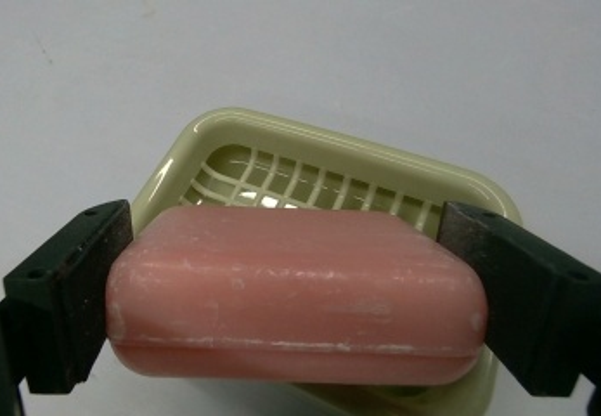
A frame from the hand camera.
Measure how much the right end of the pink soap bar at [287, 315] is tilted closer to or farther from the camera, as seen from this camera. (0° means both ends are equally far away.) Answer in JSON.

{"direction": "farther", "degrees": 7}

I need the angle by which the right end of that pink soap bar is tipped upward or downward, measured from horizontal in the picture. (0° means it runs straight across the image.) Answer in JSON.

{"direction": "down", "degrees": 2}

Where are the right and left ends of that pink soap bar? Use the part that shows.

[488, 323] and [104, 307]

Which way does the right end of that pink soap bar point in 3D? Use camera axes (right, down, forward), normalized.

(0.99, 0.04, 0.13)

